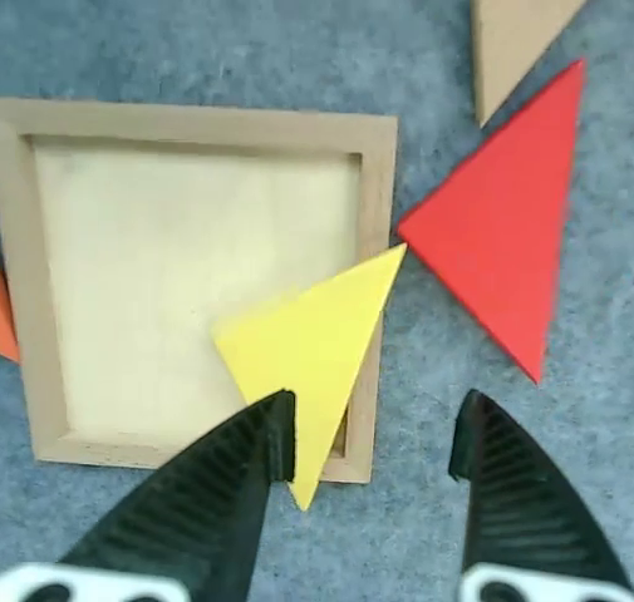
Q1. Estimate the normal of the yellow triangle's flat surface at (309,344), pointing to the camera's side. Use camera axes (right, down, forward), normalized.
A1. [-0.40, 0.14, -0.90]

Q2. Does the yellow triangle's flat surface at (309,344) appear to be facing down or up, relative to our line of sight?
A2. down

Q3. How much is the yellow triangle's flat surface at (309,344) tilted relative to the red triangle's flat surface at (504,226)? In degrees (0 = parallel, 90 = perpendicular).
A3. 22 degrees

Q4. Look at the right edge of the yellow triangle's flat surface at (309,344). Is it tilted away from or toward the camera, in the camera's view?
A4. toward

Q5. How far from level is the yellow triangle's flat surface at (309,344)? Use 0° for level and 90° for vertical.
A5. 20 degrees

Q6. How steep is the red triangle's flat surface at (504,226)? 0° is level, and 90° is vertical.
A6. 3 degrees

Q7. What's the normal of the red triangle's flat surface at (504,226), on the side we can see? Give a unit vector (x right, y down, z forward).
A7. [-0.05, 0.26, -0.97]

